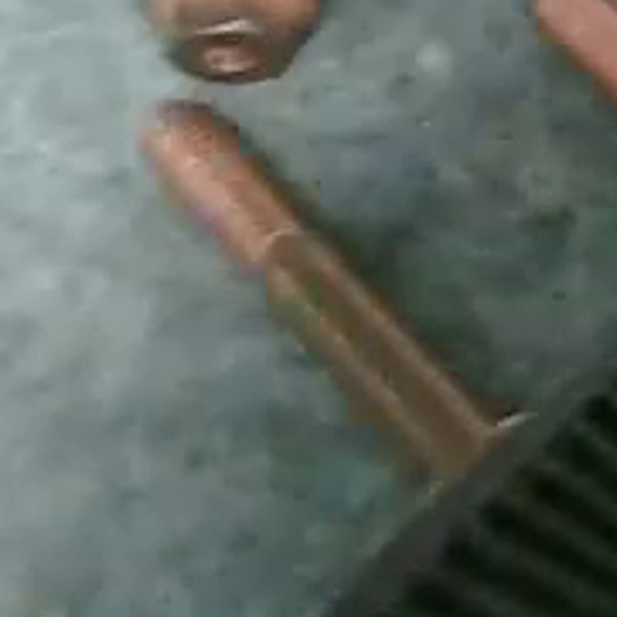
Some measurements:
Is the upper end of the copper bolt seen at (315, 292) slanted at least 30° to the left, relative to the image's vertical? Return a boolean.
true

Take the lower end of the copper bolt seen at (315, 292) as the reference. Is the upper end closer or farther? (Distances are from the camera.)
farther

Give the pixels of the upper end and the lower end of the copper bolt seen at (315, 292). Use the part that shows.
(162, 107) and (462, 471)

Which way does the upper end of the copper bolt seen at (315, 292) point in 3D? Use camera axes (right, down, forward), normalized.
(-0.53, -0.69, 0.50)

